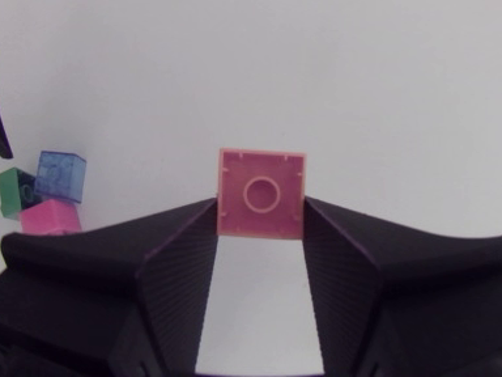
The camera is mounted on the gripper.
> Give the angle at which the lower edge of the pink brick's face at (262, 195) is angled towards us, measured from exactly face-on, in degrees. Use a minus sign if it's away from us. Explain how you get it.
Normal (right, down, forward): (-0.08, 0.04, -1.00)
Result: -4
